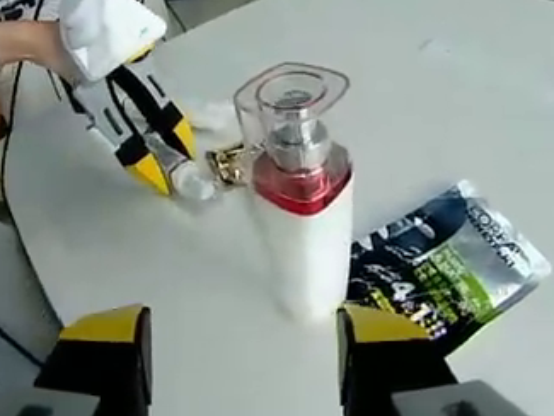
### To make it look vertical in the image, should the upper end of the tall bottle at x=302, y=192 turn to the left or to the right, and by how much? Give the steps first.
Ends: upper x=283, y=64; lower x=316, y=321
Result: Turn it 7° right

